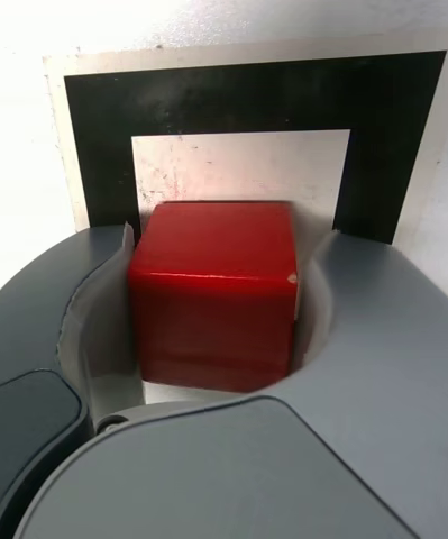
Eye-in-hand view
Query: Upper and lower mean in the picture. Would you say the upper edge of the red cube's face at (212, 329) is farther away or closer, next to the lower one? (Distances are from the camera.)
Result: Closer
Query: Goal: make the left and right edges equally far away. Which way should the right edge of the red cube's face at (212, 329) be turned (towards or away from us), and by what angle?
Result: Turn it 9 deg away from us
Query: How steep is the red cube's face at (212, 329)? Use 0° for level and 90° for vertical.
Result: 5 deg
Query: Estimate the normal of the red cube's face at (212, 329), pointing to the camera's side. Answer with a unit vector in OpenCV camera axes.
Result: x=-0.09, y=0.52, z=-0.85
